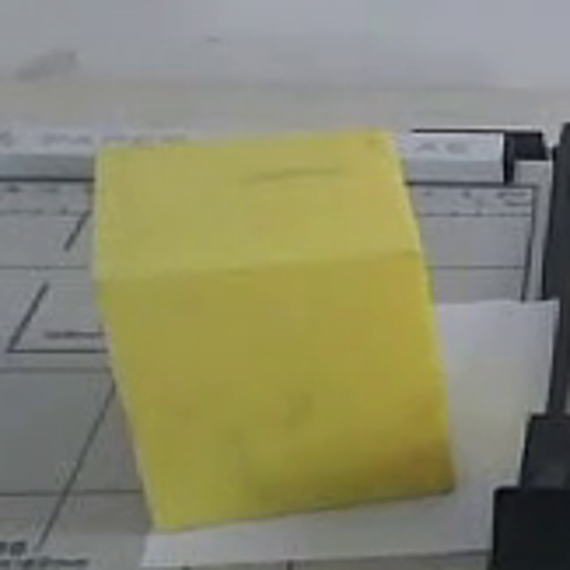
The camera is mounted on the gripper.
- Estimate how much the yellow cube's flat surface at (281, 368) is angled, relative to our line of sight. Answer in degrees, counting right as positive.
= 4
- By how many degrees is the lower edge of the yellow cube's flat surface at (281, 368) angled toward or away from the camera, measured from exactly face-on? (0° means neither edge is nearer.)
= 30 deg away from the camera
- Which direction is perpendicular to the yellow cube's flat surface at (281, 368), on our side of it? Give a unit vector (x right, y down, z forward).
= [0.06, 0.46, -0.89]
